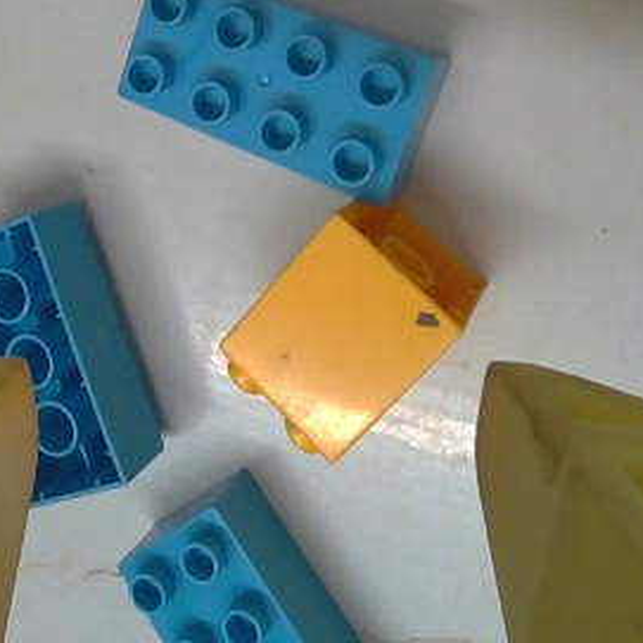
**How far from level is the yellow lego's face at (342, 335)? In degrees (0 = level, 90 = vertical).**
0 degrees.

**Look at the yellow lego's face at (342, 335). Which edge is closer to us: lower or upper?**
Upper.

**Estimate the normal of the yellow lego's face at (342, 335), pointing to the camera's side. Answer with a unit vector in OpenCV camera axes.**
[-0.31, 0.28, -0.91]

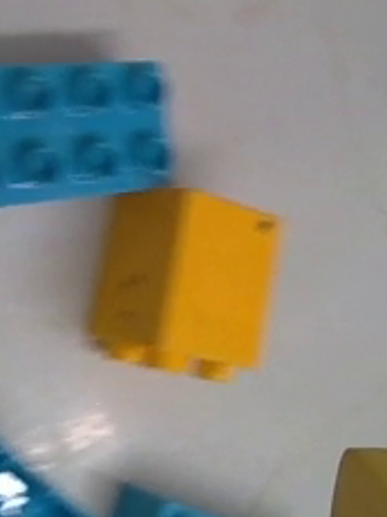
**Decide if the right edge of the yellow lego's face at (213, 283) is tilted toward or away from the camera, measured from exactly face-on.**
Away.

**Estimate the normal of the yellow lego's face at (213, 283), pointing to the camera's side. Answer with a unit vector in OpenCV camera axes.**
[0.64, 0.03, -0.77]

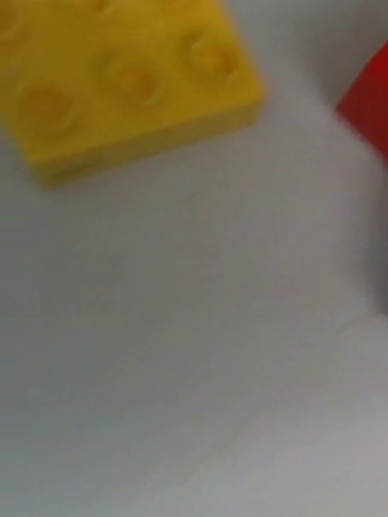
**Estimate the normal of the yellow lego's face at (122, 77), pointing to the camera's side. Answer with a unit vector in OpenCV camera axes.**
[0.11, -0.12, -0.99]

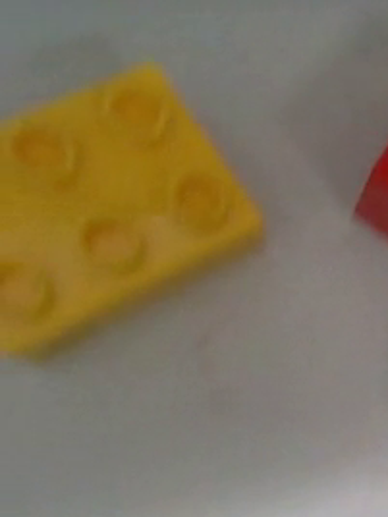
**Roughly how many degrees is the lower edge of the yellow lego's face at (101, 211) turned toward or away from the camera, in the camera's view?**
14 degrees toward.

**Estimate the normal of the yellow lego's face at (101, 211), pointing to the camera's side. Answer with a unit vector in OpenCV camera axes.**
[-0.03, -0.19, -0.98]

